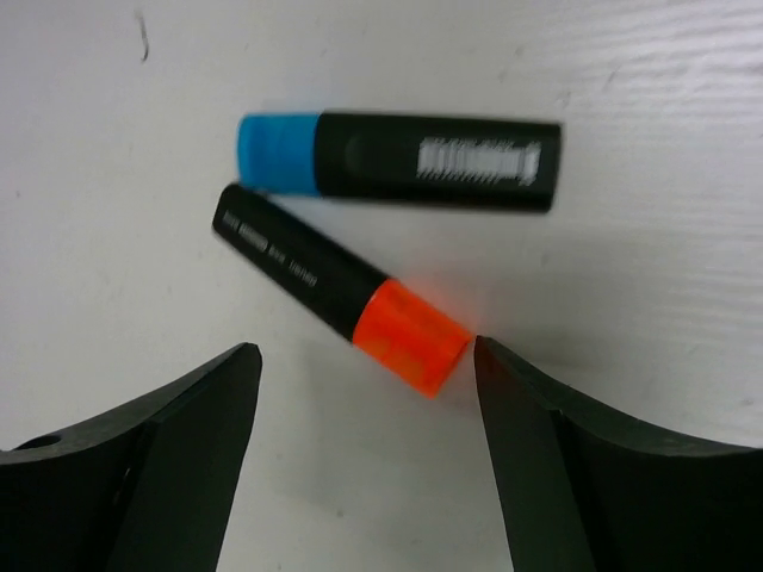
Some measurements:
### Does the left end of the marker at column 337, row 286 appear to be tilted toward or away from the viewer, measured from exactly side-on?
away from the viewer

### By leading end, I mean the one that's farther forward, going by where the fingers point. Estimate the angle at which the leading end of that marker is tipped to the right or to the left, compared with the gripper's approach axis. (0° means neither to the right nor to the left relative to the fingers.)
to the left by 52 degrees

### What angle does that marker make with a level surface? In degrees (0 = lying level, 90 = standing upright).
1 degree

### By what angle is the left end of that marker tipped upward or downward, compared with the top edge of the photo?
upward by 35 degrees

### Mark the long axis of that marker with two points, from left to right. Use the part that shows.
column 217, row 200 and column 453, row 368

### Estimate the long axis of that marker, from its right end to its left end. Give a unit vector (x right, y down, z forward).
x=-0.78, y=-0.54, z=0.31

